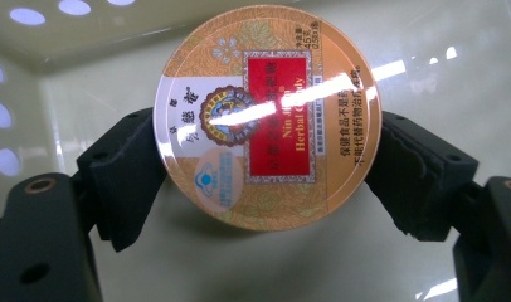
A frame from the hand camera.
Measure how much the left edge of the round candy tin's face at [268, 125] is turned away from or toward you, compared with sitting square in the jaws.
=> 0°
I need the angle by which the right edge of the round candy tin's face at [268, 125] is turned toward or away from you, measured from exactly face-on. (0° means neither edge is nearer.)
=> away by 5°
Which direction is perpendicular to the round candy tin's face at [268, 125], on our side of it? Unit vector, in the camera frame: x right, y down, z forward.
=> [0.04, -0.03, -1.00]
